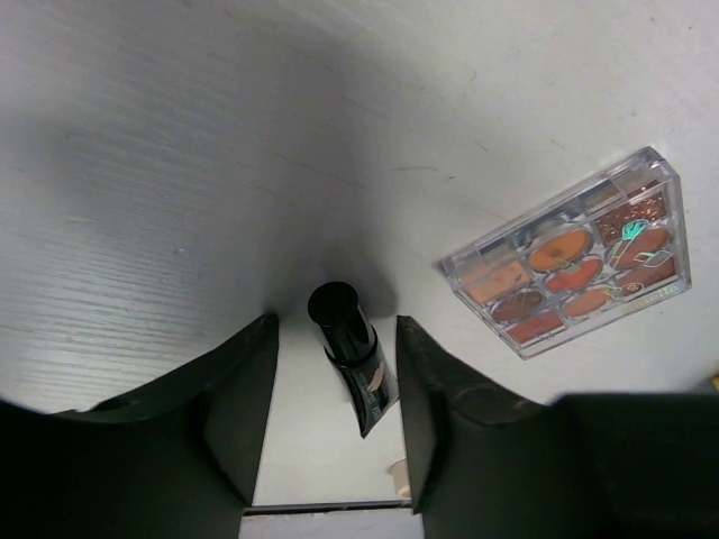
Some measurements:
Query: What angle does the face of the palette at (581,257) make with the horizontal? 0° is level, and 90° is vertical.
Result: 3°
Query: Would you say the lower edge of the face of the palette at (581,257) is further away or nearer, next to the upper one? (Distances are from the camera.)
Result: Further away
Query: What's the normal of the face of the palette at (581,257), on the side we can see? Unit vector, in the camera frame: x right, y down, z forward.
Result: x=0.16, y=0.73, z=-0.67
